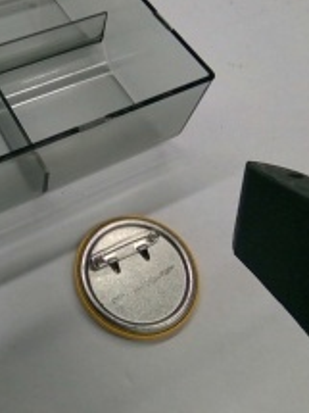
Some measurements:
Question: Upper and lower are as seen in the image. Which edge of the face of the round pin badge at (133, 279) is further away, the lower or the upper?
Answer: upper

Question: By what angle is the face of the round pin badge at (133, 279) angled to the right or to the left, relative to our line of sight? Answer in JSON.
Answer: {"direction": "right", "degrees": 16}

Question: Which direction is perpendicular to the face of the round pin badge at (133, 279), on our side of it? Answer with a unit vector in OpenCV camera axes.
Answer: (0.30, -0.46, -0.84)

